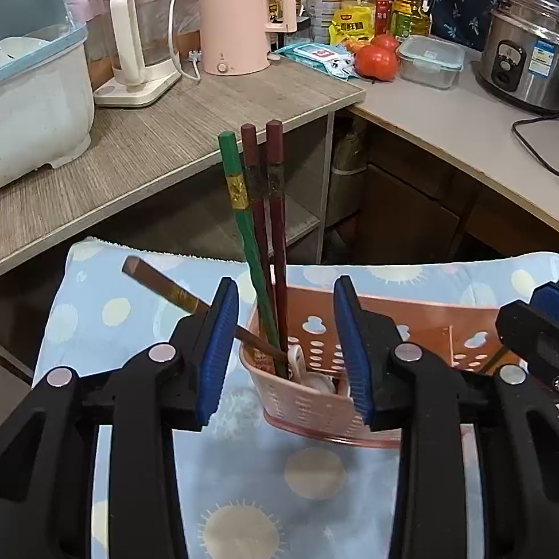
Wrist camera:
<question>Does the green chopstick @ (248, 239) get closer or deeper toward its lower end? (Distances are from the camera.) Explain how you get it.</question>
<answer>Ends: lower (274, 346); upper (225, 131)
Axis, upper to lower (right, down, forward): x=0.16, y=0.81, z=0.56
Result: Deeper.</answer>
